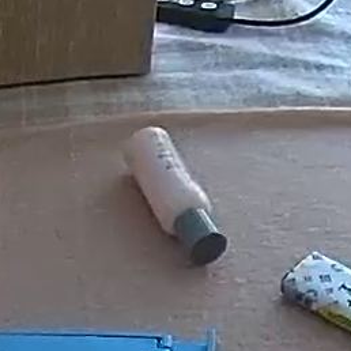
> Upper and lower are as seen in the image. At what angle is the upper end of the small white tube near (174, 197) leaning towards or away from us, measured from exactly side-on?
away from us by 43 degrees
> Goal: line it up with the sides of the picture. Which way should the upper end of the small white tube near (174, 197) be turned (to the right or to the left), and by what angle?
turn it to the right by 31 degrees
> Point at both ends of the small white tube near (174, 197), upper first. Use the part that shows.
(136, 131) and (213, 262)
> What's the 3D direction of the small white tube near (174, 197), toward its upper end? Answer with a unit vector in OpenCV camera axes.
x=-0.38, y=-0.61, z=0.69
